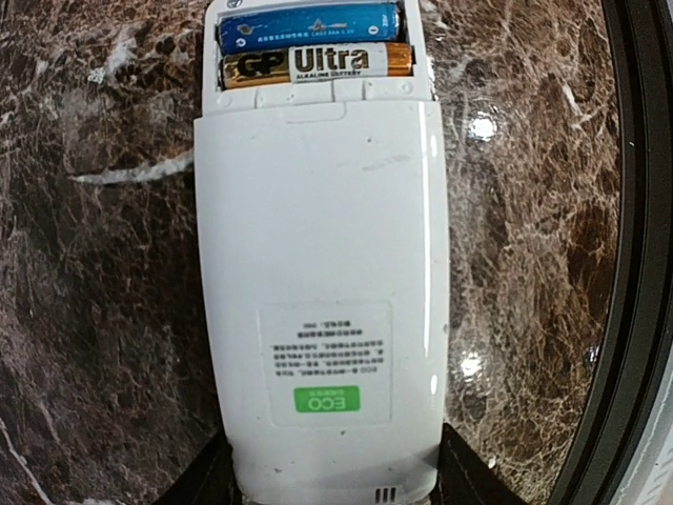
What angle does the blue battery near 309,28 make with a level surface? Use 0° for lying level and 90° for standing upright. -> 5°
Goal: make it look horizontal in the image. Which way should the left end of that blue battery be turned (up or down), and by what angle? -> turn it 4° up
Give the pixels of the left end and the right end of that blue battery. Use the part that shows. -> 219,38 and 399,26
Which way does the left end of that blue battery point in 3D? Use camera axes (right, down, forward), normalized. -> [-1.00, 0.06, -0.02]
